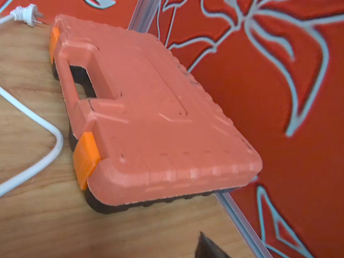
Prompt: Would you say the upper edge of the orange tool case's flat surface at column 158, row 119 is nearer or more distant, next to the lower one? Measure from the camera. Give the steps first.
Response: Normal (right, down, forward): [0.50, -0.67, -0.54]
Result: More distant

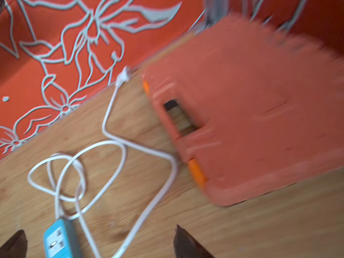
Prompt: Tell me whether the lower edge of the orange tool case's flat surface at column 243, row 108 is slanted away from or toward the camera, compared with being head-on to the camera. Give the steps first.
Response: Normal (right, down, forward): [-0.19, -0.55, -0.82]
Result: Toward

